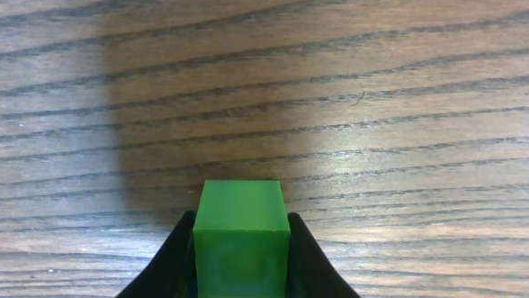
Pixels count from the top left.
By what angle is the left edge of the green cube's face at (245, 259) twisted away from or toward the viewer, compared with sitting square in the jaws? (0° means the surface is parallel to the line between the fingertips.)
1° toward the viewer.
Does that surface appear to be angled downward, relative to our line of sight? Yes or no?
Yes.
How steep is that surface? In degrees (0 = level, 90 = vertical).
1°.
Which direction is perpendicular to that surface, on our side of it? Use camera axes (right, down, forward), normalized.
(0.08, 0.33, -0.94)
